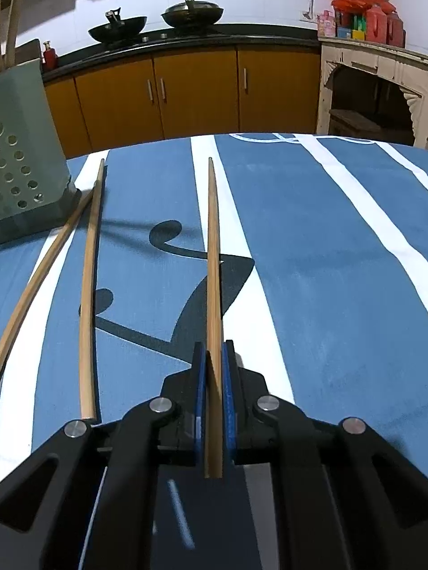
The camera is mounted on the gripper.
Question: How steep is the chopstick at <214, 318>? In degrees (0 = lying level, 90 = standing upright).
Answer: 2°

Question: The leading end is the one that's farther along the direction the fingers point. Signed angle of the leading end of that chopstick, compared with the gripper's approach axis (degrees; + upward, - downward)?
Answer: 33

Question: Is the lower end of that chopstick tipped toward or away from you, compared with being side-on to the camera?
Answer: toward me

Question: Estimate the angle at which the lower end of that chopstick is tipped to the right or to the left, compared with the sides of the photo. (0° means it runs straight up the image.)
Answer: to the right by 1°

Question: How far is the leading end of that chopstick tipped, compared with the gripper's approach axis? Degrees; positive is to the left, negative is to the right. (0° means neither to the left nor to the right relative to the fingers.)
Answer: 1

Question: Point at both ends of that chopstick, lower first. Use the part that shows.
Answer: <216, 477> and <212, 157>

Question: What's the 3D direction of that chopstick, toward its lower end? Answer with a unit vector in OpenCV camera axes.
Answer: x=0.01, y=0.75, z=-0.66

